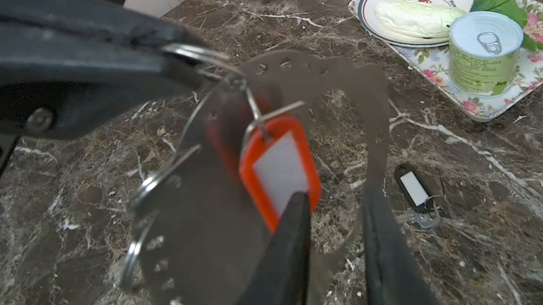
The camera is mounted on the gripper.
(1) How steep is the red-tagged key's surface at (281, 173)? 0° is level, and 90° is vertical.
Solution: 64 degrees
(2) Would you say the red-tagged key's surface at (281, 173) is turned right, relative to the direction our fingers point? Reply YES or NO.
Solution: YES
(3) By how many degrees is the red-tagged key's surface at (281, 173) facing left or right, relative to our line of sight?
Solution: 12 degrees right
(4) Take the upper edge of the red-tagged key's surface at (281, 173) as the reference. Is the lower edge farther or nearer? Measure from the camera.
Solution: farther
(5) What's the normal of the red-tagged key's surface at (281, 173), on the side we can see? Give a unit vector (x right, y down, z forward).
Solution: x=0.16, y=0.40, z=-0.90
